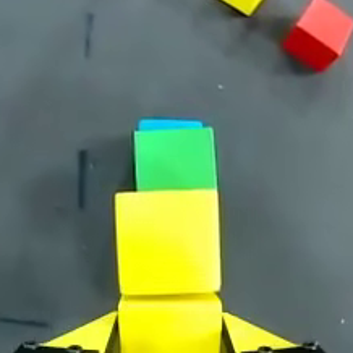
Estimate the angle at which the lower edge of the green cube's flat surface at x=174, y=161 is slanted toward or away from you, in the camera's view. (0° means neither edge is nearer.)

8° toward

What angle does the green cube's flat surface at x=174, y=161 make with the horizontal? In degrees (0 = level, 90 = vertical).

0°

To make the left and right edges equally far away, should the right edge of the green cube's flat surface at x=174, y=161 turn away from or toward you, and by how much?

turn it 2° toward me

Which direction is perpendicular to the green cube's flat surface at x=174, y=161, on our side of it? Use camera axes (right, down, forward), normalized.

(0.04, -0.10, -0.99)

